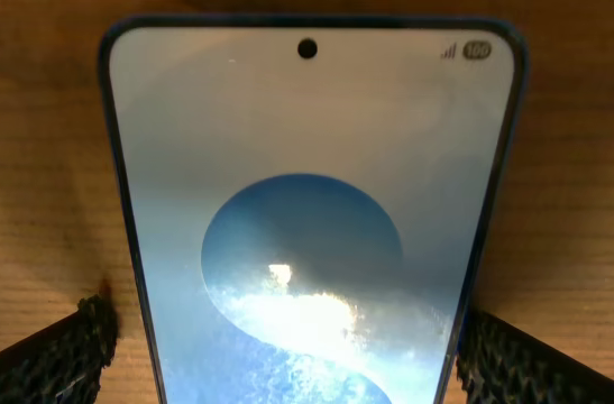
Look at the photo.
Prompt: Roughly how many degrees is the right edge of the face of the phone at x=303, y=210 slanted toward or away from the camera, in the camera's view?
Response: 2 degrees away from the camera

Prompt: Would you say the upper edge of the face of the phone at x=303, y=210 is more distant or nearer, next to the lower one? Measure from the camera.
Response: nearer

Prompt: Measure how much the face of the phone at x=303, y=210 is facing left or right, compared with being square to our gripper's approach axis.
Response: 1 degree left

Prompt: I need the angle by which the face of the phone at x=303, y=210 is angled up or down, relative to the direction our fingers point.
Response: 5 degrees up

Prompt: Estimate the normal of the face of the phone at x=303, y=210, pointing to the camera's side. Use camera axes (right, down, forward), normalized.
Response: [0.04, 0.36, -0.93]

